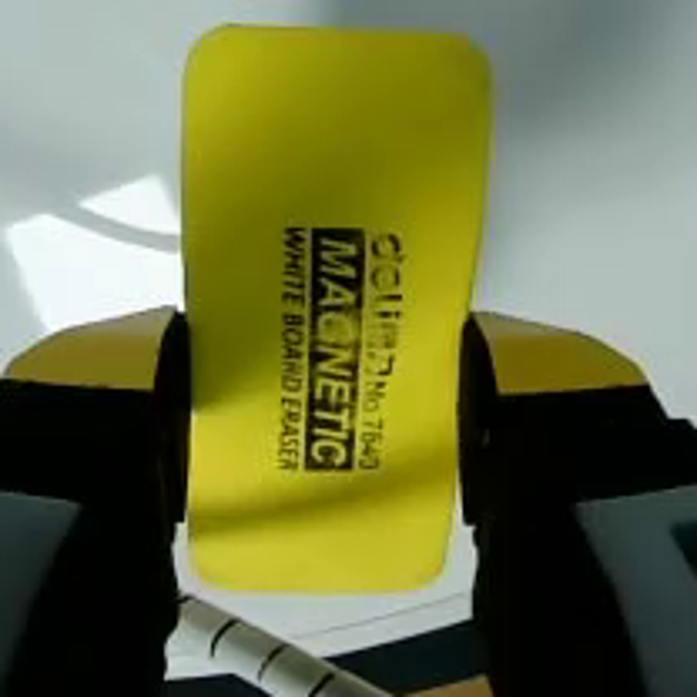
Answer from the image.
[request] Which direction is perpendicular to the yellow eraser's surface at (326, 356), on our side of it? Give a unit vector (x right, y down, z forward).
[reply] [0.06, 0.44, -0.90]
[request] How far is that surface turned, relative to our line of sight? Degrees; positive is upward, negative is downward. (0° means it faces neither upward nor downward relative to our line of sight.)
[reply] -27
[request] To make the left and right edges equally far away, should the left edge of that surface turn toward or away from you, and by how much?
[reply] turn it 2 degrees away from me
